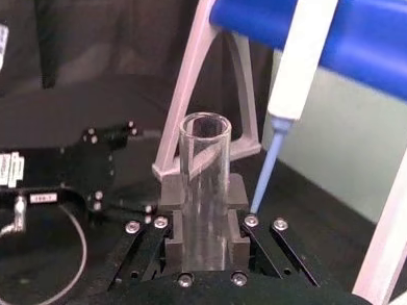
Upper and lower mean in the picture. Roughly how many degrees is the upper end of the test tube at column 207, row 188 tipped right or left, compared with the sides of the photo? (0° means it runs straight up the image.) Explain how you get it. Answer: Ends: upper column 209, row 112; lower column 204, row 271
Result: 2° right
